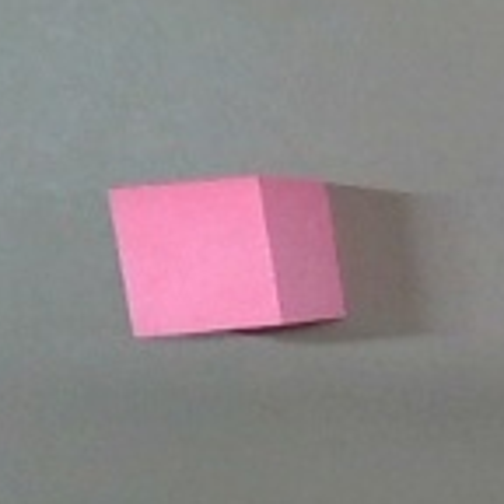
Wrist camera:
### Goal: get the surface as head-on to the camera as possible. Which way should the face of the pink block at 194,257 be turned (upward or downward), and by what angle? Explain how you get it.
Normal (right, down, forward): x=-0.45, y=0.02, z=-0.89
Result: turn it 2 deg upward

